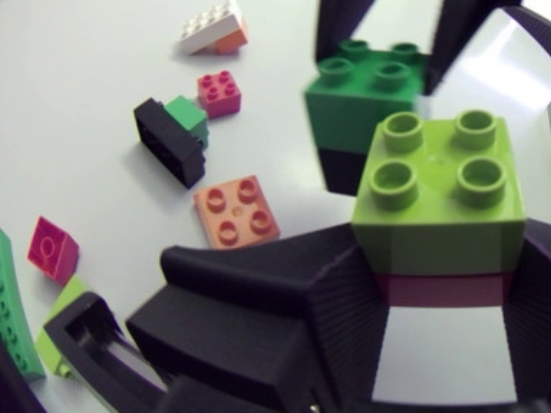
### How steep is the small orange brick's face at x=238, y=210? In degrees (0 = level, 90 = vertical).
5 degrees

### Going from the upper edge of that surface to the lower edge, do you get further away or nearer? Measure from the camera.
nearer

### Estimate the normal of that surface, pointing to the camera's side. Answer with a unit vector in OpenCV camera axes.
[0.14, -0.45, -0.88]

